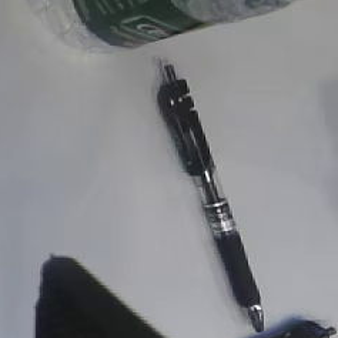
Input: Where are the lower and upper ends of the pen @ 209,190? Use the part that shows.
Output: 261,330 and 161,62
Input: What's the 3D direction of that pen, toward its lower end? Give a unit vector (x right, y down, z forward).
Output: x=0.31, y=0.92, z=0.24
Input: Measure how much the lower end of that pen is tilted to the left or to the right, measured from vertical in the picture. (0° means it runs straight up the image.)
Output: 20° right
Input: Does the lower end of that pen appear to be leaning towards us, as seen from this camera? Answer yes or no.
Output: no
